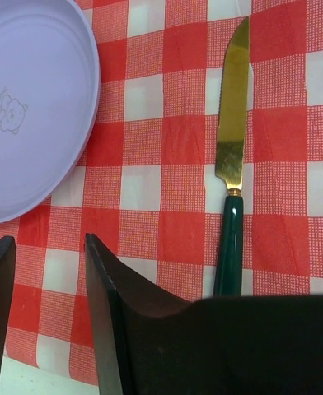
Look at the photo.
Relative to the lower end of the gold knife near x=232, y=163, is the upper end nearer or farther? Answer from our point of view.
farther

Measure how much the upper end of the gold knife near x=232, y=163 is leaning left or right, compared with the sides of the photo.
1 degree right

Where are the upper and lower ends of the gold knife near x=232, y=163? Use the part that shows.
x=235, y=19 and x=229, y=296

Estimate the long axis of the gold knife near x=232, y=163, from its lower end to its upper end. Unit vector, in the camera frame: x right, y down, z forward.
[0.05, -0.99, 0.16]

